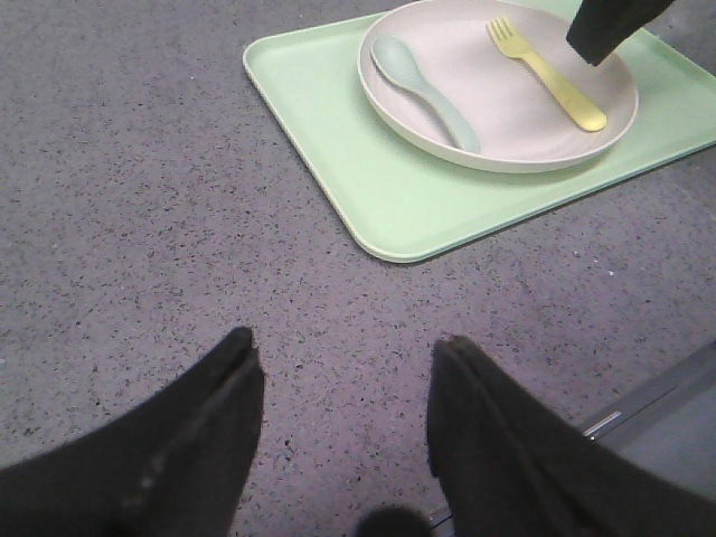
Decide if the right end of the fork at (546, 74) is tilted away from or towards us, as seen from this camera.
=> towards us
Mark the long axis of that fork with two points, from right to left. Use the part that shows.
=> (602, 128) and (490, 20)
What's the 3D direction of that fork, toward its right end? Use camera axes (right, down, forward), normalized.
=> x=0.35, y=0.74, z=-0.57
